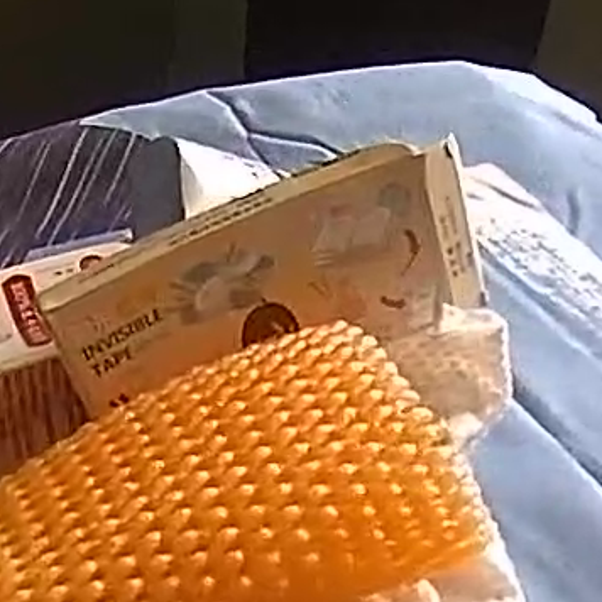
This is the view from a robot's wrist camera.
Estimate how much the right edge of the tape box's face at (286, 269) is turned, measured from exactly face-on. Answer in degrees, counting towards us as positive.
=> -22
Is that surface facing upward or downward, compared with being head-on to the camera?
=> down
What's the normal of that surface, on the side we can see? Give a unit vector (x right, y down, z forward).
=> (0.37, 0.33, -0.87)
